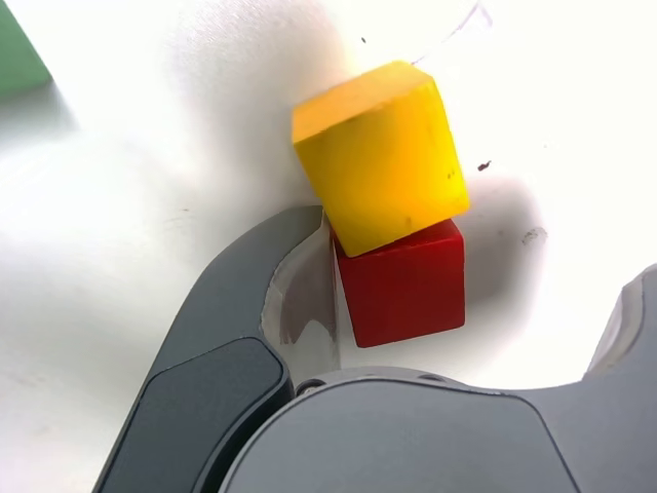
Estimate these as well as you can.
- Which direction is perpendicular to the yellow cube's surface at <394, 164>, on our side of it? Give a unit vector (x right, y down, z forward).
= [0.06, 0.43, -0.90]
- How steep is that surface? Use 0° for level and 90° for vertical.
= 6 deg
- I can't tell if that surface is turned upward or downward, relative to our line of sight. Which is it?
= downward
